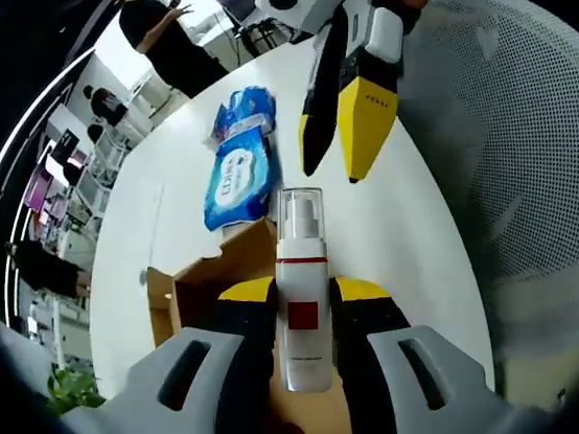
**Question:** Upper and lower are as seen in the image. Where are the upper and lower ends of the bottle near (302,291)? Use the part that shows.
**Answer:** (300,189) and (306,391)

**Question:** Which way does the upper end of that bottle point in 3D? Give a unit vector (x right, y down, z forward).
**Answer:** (0.00, -0.95, 0.31)

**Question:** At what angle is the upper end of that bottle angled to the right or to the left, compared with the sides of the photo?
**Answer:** left by 2 degrees

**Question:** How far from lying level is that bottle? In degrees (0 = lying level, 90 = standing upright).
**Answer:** 6 degrees

